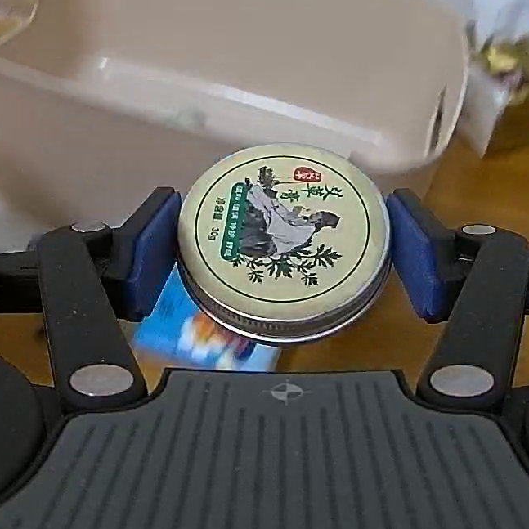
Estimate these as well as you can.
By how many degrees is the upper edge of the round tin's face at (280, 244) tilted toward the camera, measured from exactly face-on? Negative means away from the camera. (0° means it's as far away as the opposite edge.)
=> -25
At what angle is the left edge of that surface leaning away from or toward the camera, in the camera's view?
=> Away from the camera by 1°
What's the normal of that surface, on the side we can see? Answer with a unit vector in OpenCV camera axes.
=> x=-0.03, y=-0.40, z=-0.92
